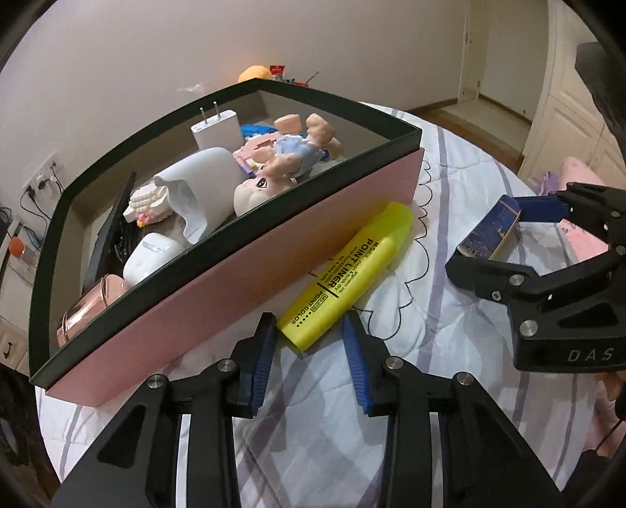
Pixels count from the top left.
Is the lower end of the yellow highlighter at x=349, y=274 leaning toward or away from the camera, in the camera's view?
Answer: toward
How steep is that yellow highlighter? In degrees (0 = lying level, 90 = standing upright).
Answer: 5°
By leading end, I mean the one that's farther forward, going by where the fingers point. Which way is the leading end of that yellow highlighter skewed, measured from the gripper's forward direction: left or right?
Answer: right
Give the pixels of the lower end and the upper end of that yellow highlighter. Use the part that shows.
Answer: x=288, y=339 and x=406, y=206
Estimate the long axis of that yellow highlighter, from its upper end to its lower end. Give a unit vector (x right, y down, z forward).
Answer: x=-0.67, y=0.68, z=-0.29
